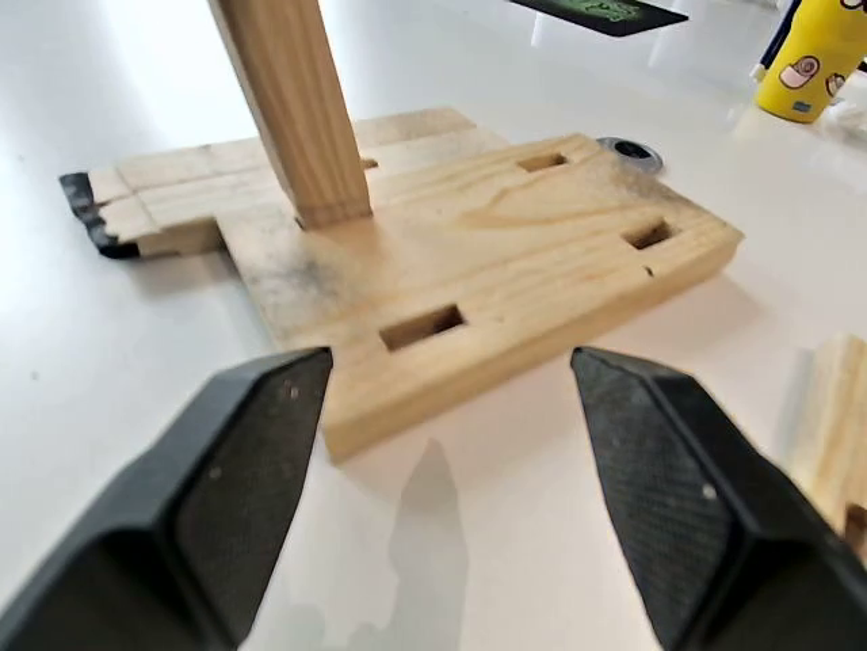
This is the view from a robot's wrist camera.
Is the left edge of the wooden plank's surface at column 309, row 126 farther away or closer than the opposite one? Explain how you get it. Normal (right, down, forward): [0.49, 0.59, -0.64]
Result: closer
